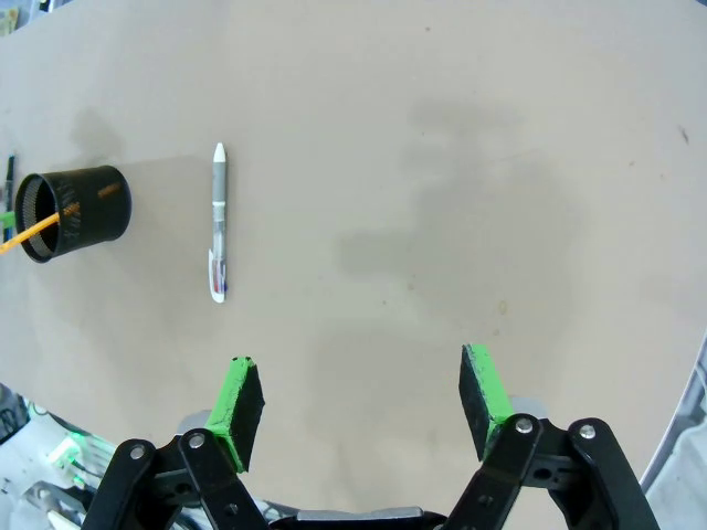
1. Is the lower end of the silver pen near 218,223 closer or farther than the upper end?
farther
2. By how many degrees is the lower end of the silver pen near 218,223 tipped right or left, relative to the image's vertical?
2 deg left
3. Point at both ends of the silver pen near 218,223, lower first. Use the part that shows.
218,303 and 222,143
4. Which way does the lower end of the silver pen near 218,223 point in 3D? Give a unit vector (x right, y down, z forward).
[-0.10, 0.96, 0.27]
